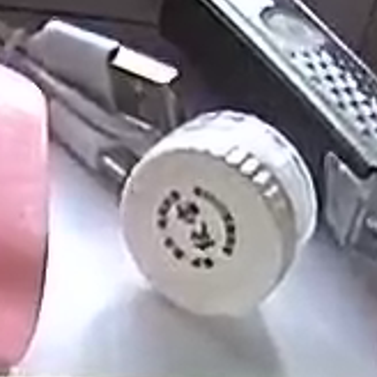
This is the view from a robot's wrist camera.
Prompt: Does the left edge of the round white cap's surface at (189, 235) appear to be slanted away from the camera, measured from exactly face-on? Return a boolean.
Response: True

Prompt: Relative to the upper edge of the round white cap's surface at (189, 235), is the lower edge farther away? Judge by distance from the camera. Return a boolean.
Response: True

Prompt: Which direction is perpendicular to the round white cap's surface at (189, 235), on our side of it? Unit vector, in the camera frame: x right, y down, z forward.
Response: x=-0.38, y=0.30, z=-0.87

